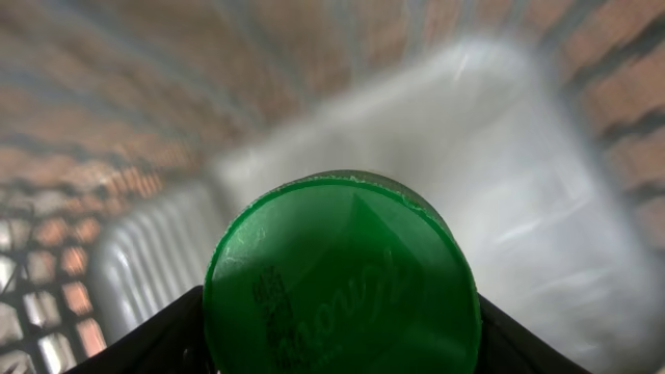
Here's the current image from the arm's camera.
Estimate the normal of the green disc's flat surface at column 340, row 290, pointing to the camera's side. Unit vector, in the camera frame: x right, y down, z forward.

(-0.13, -0.04, -0.99)

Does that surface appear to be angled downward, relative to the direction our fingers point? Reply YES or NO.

NO

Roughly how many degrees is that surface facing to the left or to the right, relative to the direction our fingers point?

left by 8°

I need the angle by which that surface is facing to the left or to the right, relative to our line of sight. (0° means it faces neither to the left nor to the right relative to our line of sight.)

left by 6°

